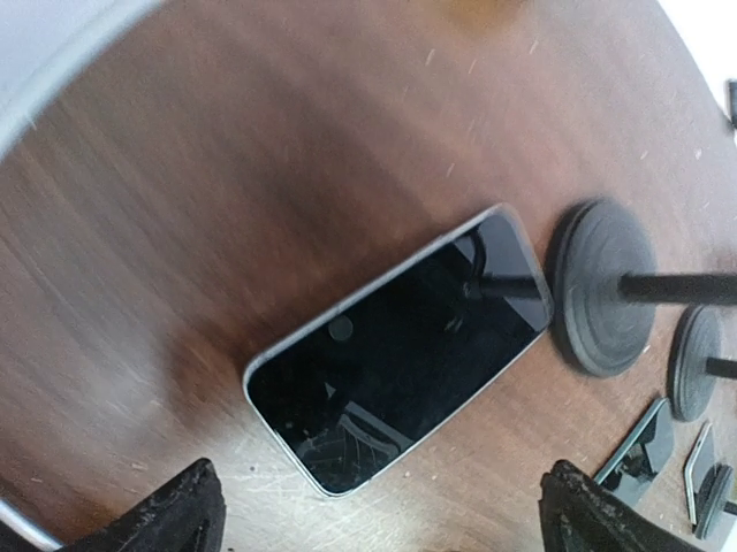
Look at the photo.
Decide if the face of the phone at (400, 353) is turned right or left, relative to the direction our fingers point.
Right.
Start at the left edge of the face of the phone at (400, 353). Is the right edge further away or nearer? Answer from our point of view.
Further away.
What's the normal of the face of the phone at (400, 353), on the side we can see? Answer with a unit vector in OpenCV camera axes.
(0.35, -0.01, -0.94)
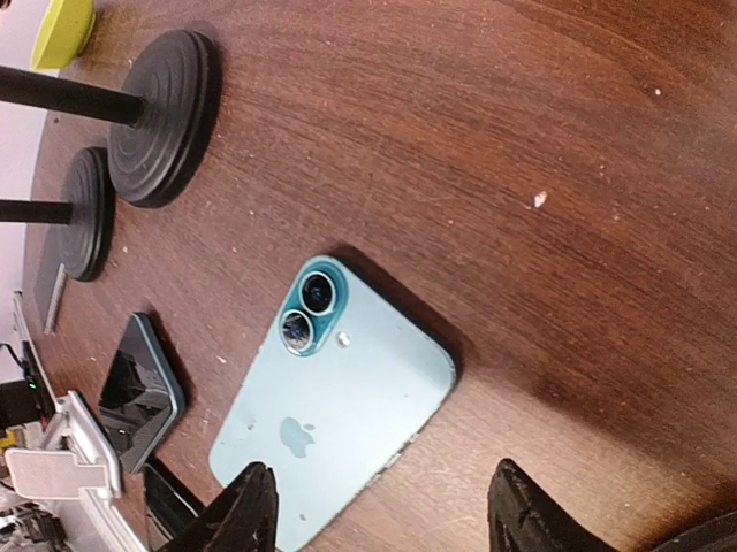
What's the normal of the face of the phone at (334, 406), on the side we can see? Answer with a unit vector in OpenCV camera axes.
(-0.48, 0.06, -0.87)
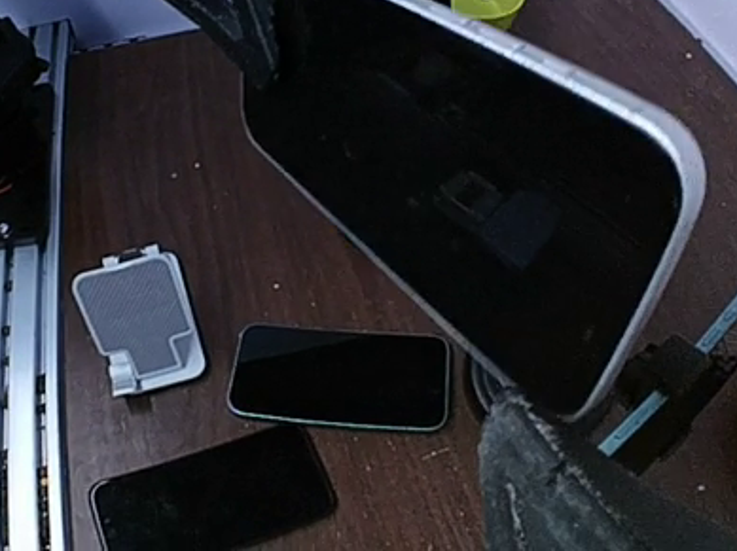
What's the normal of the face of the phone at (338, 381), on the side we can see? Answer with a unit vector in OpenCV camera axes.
(0.05, -0.52, -0.85)
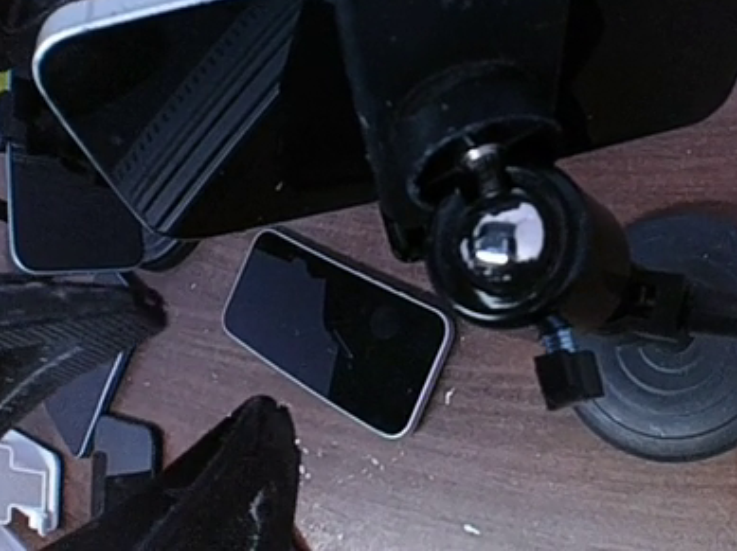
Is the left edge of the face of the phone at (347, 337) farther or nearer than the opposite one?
Farther.
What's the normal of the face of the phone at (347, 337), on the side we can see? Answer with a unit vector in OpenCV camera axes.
(-0.54, -0.19, -0.82)
